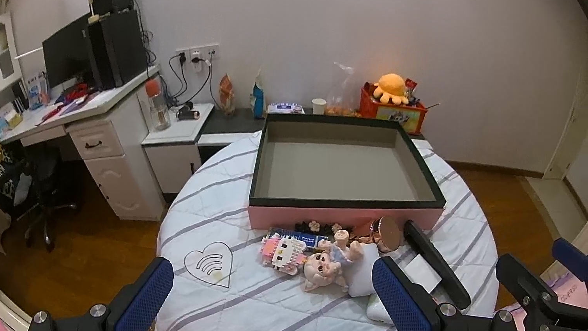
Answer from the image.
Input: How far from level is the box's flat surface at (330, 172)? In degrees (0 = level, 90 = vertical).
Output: 0 degrees
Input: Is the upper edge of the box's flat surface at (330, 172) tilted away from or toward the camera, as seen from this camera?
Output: Away
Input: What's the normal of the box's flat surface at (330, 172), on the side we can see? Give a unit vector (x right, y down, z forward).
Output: [0.03, -0.78, -0.63]
